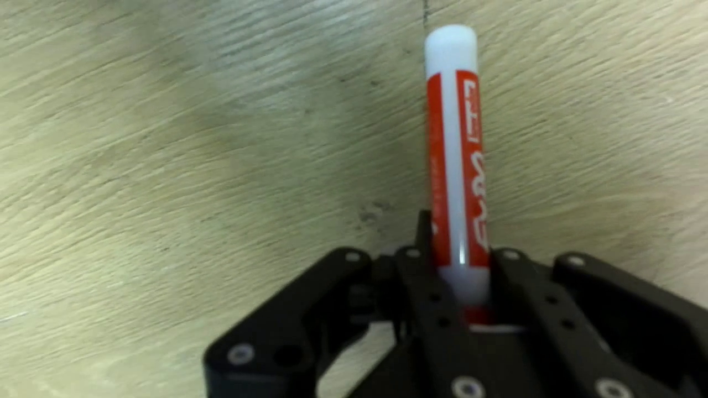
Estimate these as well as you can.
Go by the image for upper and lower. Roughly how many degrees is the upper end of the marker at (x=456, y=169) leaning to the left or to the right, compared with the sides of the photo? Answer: 4° left
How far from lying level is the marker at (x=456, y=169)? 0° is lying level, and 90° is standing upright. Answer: 22°
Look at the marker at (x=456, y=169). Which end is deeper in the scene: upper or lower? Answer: Upper
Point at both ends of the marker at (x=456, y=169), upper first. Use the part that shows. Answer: (x=446, y=25) and (x=466, y=307)
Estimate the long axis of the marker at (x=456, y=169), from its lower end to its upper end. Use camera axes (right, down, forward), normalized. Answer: x=-0.04, y=-0.99, z=0.14
